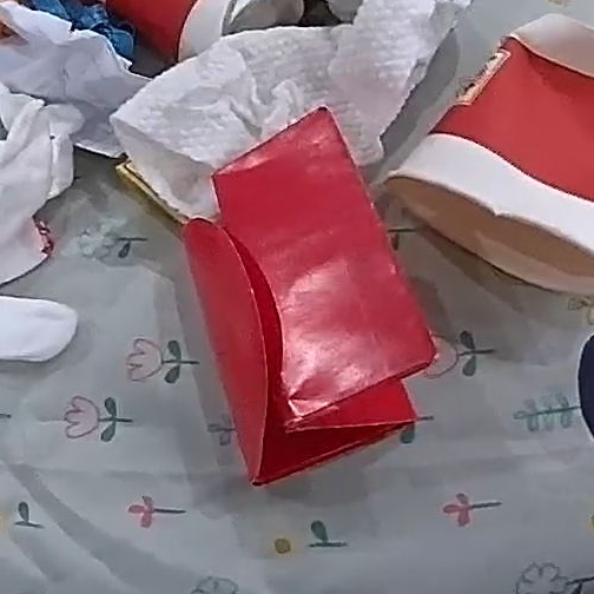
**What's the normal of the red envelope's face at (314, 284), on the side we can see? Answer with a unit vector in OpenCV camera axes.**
[-0.44, -0.30, -0.85]

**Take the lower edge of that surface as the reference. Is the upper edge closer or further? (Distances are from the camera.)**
Further.

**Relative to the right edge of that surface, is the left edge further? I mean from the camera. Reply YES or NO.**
YES

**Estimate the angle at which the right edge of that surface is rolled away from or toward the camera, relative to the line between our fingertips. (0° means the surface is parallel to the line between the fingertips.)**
28 deg toward the camera.

